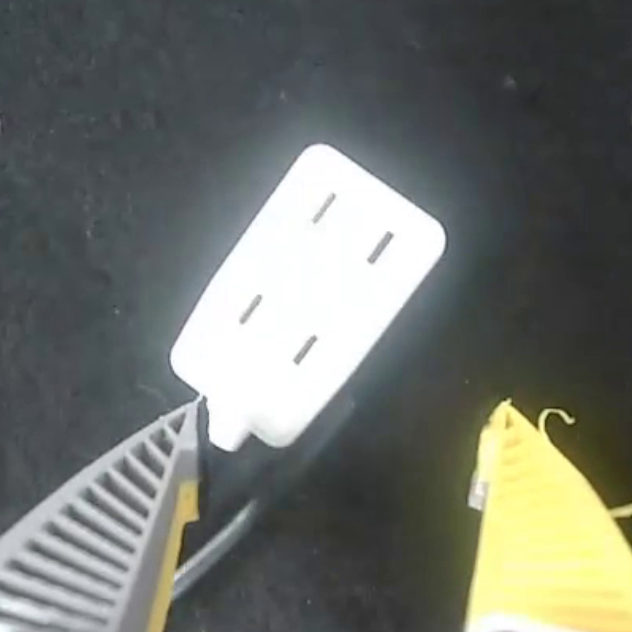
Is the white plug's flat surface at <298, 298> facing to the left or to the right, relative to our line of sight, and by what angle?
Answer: 7 deg left
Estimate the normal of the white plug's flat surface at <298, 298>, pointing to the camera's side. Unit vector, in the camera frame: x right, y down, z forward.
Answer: (-0.10, -0.10, -0.99)
